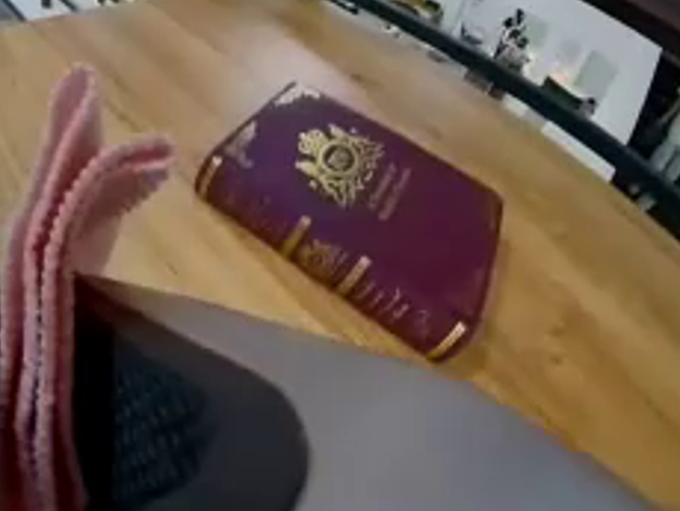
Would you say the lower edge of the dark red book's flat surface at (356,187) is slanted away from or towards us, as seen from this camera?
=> Towards
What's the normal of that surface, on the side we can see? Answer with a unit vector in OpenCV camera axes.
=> [0.40, -0.55, -0.73]
